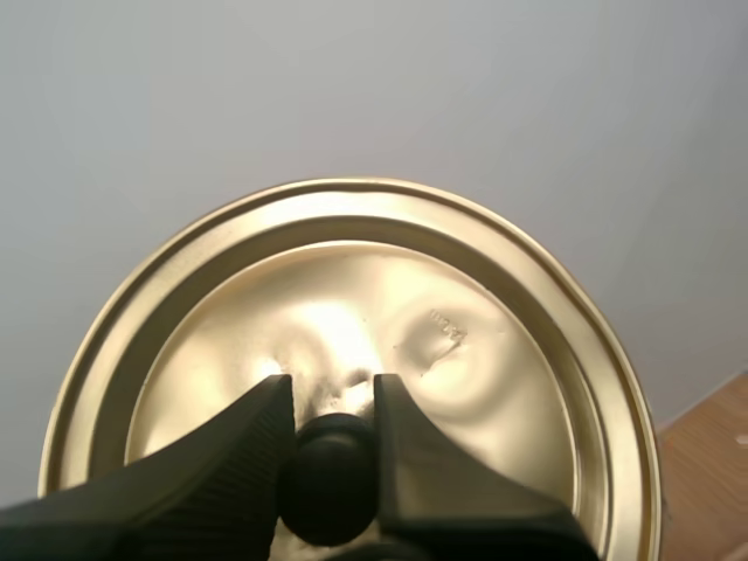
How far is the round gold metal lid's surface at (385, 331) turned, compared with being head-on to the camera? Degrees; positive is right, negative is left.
-3
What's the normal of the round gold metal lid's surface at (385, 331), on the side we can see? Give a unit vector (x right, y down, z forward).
[-0.08, -0.12, -0.99]
